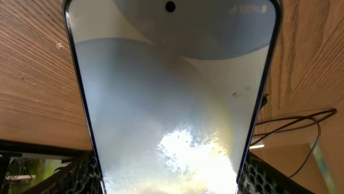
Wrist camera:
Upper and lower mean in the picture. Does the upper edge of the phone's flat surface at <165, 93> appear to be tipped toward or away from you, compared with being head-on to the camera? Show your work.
Normal (right, down, forward): x=-0.03, y=0.38, z=-0.92
Result: Toward me.
